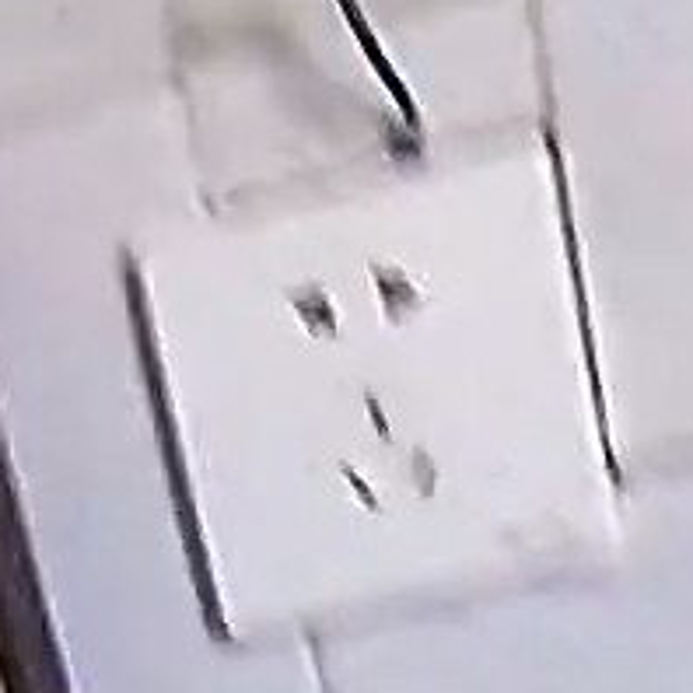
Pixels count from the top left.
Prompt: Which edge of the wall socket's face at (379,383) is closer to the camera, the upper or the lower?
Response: upper

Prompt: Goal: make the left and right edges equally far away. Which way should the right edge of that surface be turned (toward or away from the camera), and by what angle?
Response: turn it 16 degrees away from the camera

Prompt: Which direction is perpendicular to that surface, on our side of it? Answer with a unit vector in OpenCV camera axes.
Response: (-0.28, 0.19, -0.94)

